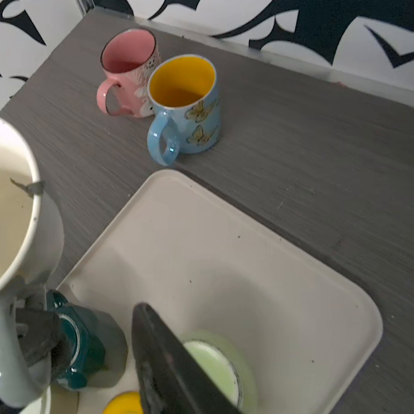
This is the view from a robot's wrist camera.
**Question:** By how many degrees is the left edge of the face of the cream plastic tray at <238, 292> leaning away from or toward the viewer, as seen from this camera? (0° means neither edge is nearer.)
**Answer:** 0 degrees.

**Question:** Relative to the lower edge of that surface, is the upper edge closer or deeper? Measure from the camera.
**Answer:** Deeper.

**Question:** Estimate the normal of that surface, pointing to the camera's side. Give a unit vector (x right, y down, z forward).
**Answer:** [-0.07, -0.35, -0.93]

